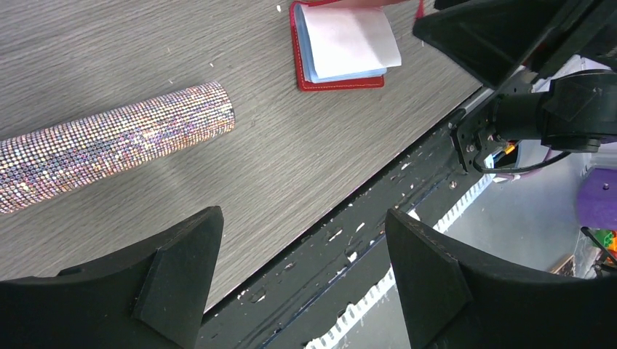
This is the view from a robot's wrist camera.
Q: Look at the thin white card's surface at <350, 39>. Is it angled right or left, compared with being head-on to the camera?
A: right
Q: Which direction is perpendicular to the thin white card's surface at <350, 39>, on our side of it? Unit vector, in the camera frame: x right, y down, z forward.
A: [0.41, -0.06, -0.91]
